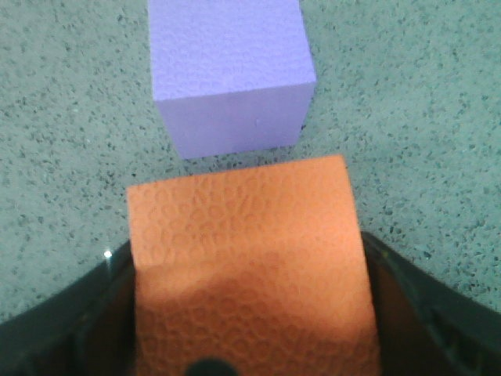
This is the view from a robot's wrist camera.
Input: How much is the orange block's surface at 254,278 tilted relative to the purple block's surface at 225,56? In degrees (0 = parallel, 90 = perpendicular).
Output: 8°.
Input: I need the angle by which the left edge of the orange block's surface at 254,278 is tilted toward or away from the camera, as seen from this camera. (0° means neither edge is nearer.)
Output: 4° toward.
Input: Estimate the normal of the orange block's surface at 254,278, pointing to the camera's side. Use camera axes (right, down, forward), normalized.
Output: x=0.06, y=-0.20, z=-0.98
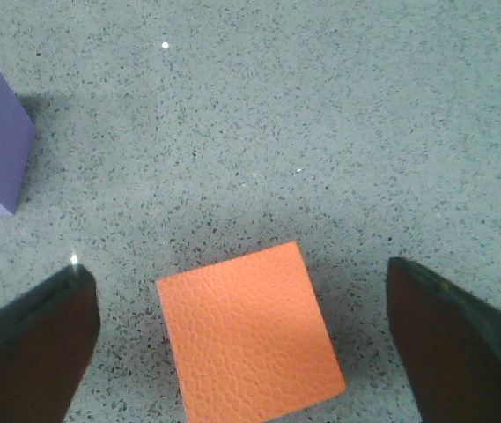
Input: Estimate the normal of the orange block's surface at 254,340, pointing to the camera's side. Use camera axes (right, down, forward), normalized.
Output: x=0.08, y=-0.35, z=-0.93
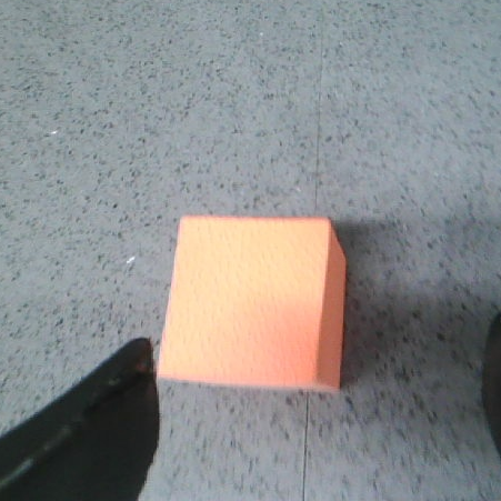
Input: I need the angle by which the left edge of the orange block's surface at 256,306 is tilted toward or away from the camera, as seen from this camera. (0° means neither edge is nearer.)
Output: 14° away.
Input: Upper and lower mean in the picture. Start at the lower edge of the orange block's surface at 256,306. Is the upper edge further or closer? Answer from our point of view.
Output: Further.
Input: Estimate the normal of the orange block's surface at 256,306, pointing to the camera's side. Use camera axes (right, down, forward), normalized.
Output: x=-0.24, y=-0.31, z=-0.92
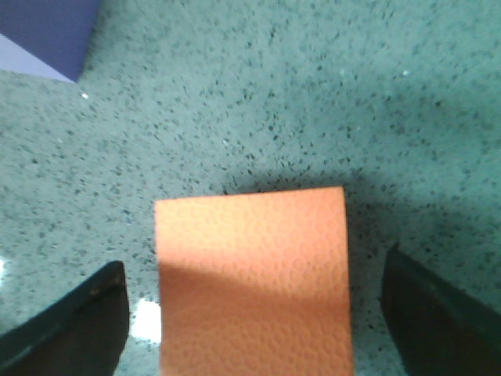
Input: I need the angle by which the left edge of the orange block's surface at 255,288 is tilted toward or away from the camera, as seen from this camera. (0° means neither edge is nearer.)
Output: 10° away.
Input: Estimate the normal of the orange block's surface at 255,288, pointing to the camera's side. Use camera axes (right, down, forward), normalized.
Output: x=-0.18, y=-0.09, z=-0.98
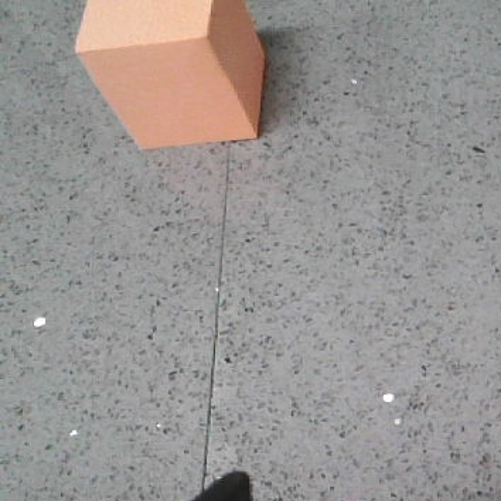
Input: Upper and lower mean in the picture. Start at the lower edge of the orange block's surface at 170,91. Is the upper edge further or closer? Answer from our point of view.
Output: Closer.
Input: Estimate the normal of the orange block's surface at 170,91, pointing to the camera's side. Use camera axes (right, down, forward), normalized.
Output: x=-0.07, y=0.83, z=-0.56
